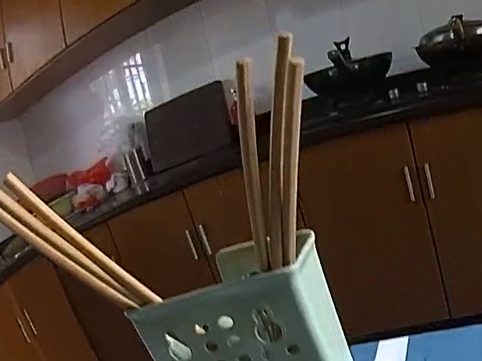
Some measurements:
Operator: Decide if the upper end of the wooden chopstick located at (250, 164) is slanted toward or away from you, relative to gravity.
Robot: toward me
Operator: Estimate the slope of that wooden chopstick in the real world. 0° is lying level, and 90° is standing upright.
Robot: 64°
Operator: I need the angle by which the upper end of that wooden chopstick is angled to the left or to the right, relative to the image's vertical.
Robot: 6° to the left
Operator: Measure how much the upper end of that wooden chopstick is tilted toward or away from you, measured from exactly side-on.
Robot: 31° toward me
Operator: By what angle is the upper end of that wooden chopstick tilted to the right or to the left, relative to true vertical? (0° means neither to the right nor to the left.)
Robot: 10° to the right
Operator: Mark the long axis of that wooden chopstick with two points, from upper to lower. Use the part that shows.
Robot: (243, 58) and (264, 270)
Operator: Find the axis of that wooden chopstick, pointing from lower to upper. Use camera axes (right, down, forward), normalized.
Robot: x=-0.14, y=-0.85, z=-0.51
